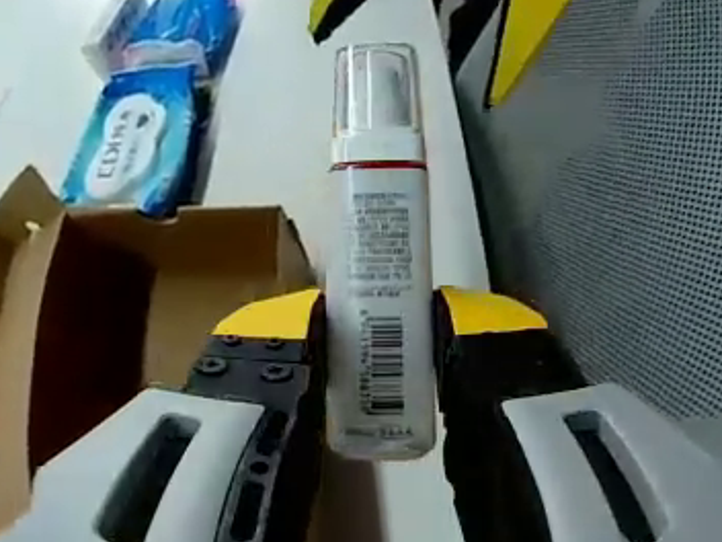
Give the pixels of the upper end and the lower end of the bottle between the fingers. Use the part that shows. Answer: x=376, y=44 and x=386, y=460
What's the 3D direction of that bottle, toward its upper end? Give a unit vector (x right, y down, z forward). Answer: [-0.01, -1.00, 0.06]
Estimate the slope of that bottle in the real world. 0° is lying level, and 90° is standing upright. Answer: 16°
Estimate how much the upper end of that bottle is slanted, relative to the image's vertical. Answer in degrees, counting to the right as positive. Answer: -1
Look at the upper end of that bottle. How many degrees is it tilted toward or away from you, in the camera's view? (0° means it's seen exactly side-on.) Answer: away by 7°
